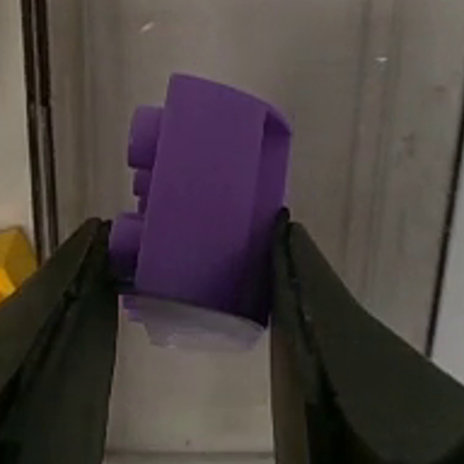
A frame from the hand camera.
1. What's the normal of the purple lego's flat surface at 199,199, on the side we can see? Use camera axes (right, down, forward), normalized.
[0.20, -0.09, -0.97]
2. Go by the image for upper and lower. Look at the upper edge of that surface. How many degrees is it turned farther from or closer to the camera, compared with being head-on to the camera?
Farther from the camera by 7°.
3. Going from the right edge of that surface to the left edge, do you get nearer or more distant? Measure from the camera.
Nearer.
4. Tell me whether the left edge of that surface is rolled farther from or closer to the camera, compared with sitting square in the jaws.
Closer to the camera.
